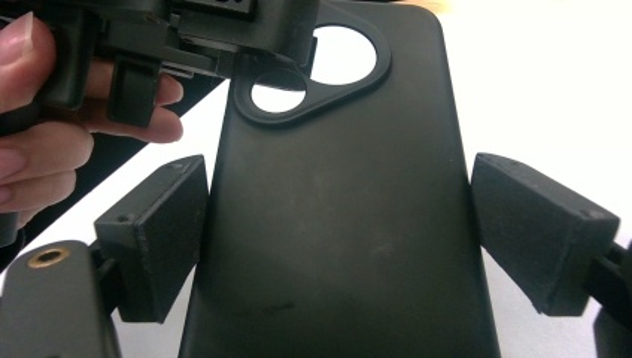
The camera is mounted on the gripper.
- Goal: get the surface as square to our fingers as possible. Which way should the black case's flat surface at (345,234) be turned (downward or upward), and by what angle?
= turn it 41 degrees downward
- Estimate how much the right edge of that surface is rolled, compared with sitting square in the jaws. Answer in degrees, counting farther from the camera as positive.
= -1
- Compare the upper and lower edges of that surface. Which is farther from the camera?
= the upper edge
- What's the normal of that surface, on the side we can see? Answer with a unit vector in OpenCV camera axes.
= [-0.01, -0.39, -0.92]
